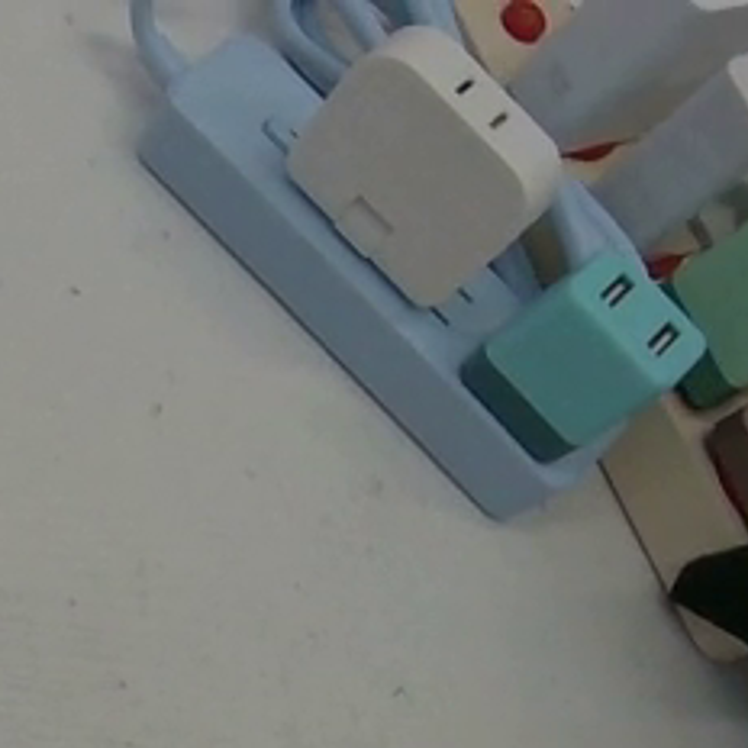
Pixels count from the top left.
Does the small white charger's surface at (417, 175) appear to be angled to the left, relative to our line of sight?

Yes

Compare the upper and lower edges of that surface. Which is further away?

Lower

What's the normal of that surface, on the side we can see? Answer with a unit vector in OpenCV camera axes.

[-0.53, 0.48, -0.70]

